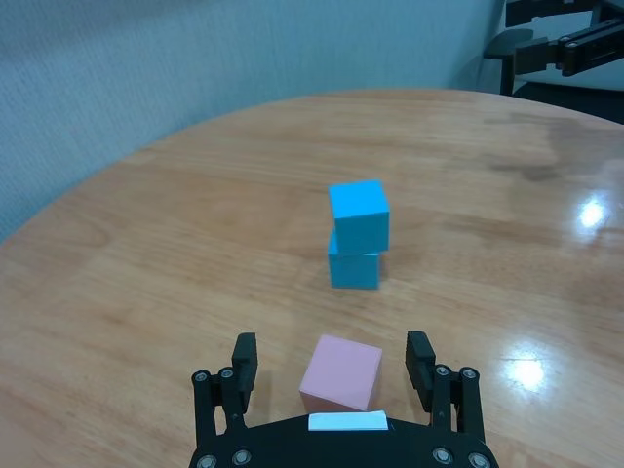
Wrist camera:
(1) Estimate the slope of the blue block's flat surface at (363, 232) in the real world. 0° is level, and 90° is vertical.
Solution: 90 degrees.
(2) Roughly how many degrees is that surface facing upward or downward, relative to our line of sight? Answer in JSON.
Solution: {"direction": "down", "degrees": 41}
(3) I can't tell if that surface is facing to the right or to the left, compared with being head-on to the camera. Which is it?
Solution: Right.
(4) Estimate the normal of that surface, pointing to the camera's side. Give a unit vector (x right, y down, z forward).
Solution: x=0.07, y=0.65, z=-0.76
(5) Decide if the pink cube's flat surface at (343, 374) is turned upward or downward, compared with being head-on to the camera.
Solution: Up.
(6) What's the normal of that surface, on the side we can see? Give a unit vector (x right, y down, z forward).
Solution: x=-0.12, y=-0.75, z=-0.65
